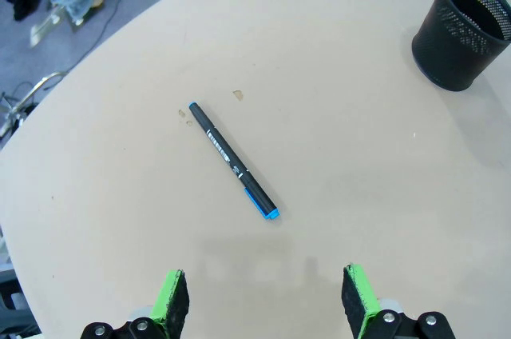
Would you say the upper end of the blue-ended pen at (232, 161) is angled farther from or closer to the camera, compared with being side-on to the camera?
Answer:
Farther
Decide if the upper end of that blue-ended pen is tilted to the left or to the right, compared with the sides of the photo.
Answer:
Left
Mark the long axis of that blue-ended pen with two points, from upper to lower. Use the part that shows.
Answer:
(191, 103) and (274, 218)
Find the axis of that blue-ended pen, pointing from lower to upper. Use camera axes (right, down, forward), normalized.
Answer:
x=-0.57, y=-0.77, z=0.27
